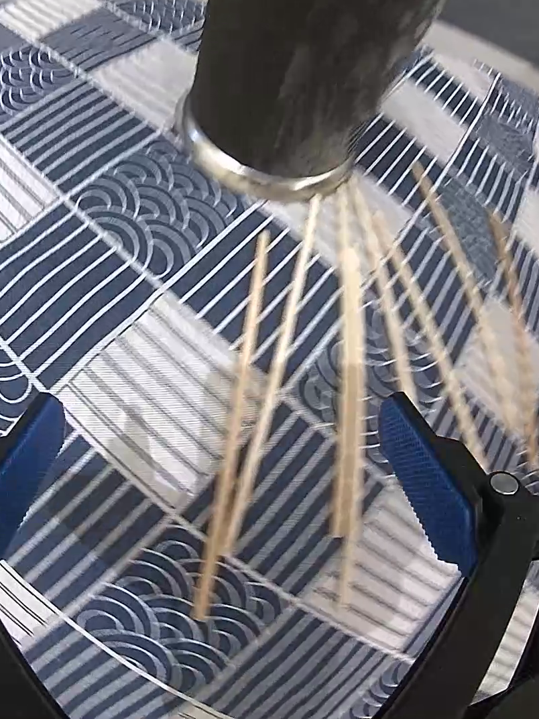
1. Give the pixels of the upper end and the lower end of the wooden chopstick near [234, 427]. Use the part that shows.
[264, 229] and [198, 620]
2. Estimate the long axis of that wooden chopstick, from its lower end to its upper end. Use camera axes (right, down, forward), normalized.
[0.13, -0.95, 0.27]
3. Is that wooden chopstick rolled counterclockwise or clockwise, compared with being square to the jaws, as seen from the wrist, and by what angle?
13° clockwise
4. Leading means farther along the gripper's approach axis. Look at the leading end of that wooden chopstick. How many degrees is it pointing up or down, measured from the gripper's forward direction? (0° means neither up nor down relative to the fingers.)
49° up
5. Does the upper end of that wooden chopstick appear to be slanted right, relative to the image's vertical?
yes
